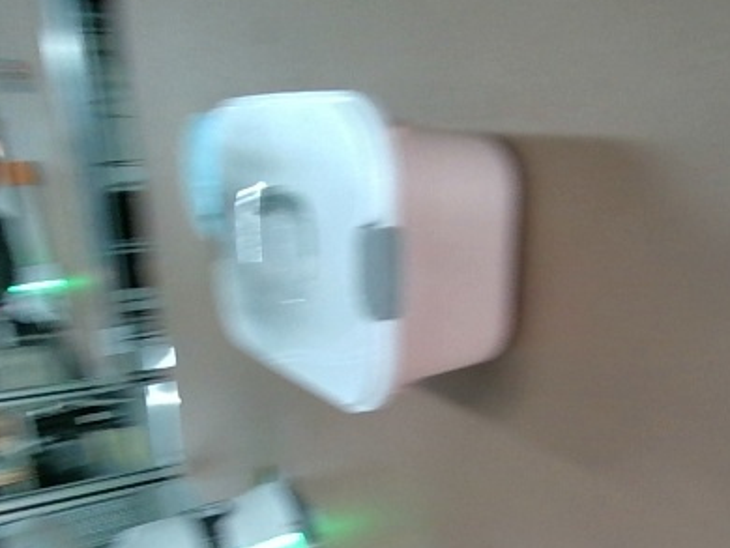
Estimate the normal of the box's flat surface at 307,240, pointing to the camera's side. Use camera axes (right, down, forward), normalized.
(-0.87, 0.07, -0.48)
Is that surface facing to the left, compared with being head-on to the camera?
yep
